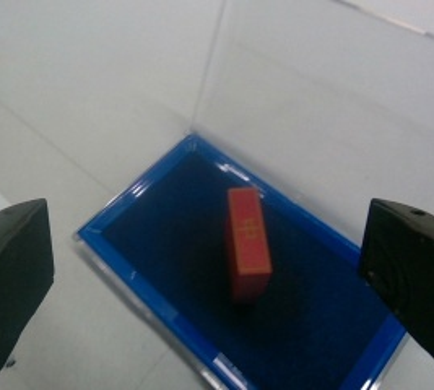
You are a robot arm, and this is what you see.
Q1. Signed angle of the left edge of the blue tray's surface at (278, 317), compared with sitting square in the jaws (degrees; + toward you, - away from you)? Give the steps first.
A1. Normal (right, down, forward): x=0.02, y=-0.51, z=-0.86
Line between the fingertips: x=0.99, y=0.01, z=0.13
Result: -6

